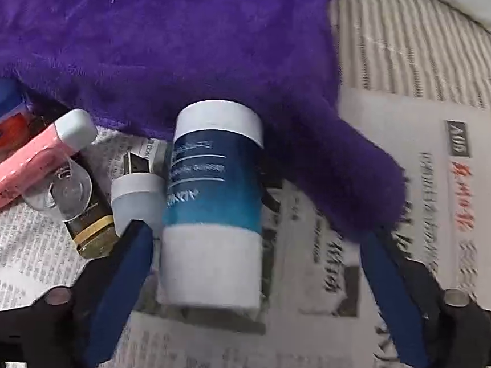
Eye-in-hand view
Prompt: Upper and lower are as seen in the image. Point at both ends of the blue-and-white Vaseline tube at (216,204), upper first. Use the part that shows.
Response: (223,100) and (211,307)

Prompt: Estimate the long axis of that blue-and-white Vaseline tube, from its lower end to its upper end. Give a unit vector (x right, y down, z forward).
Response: x=0.03, y=-0.94, z=0.35

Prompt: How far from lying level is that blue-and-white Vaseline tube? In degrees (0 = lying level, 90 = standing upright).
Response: 3 degrees

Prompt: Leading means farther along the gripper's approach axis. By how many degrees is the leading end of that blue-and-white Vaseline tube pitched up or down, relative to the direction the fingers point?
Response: up by 47 degrees

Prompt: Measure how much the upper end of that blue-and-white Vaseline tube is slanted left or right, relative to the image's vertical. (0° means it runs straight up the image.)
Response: right by 3 degrees

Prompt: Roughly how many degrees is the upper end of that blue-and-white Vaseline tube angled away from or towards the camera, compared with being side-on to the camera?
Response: away by 18 degrees

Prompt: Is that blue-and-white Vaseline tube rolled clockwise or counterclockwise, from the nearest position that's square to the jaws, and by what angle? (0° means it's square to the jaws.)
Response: clockwise by 1 degree

